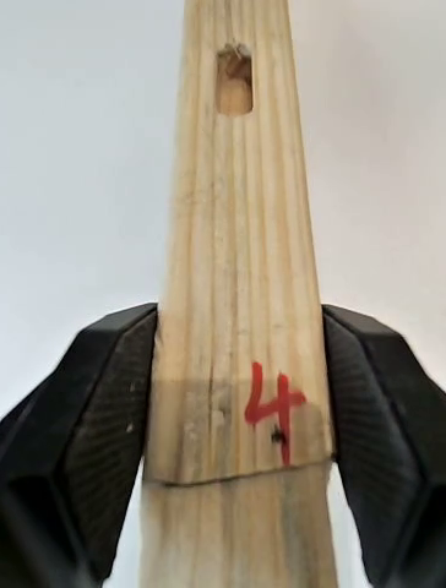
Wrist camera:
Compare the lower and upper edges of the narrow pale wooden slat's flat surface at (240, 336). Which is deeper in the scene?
Upper
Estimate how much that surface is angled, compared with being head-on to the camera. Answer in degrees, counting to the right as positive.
-1
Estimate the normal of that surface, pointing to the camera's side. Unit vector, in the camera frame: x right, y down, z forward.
x=-0.07, y=-0.37, z=-0.92
